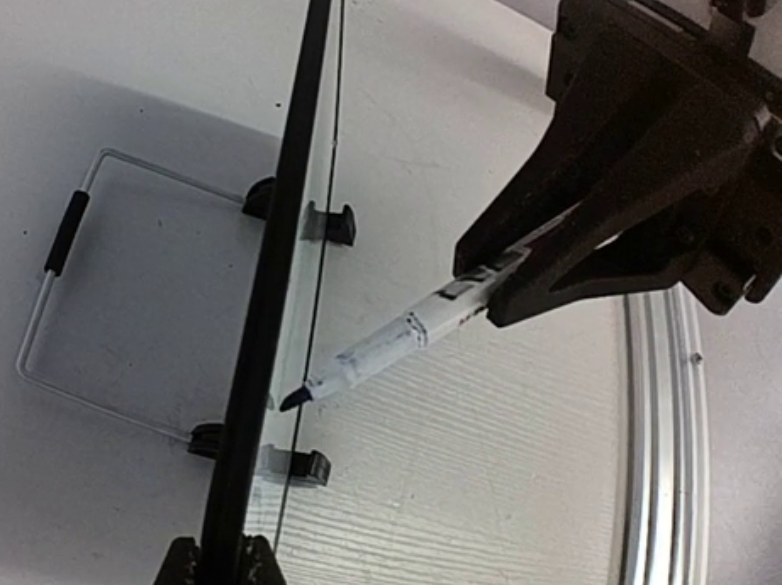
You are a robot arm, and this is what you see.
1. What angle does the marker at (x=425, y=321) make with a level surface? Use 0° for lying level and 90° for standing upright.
19°.
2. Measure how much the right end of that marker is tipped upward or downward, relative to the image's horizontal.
34° up.
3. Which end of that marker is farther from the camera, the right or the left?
Right.
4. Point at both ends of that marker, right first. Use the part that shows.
(x=563, y=222) and (x=282, y=412)
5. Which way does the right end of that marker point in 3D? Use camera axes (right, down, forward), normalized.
(0.80, -0.51, 0.31)
